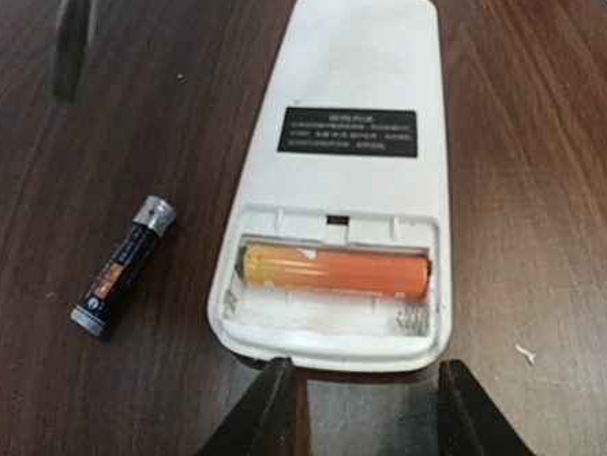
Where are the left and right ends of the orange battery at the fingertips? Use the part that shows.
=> (241,260) and (428,279)
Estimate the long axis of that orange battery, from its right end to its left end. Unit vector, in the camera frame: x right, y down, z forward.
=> x=-0.98, y=-0.10, z=0.17
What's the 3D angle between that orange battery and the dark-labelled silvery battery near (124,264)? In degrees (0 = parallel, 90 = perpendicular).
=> 76°
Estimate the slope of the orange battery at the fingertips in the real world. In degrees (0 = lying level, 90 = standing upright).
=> 0°
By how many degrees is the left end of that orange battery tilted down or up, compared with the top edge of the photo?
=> Up by 6°
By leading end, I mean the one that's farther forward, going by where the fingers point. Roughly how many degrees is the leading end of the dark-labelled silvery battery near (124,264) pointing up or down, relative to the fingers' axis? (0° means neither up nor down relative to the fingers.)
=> Up by 25°
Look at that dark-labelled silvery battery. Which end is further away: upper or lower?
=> The upper end
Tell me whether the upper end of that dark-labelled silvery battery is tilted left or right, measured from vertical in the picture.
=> Right
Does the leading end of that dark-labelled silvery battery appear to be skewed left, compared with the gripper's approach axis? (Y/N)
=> N
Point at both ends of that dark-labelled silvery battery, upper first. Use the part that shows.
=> (165,201) and (85,329)
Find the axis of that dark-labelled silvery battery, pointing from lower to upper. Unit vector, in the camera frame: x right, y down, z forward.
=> x=0.41, y=-0.82, z=0.41
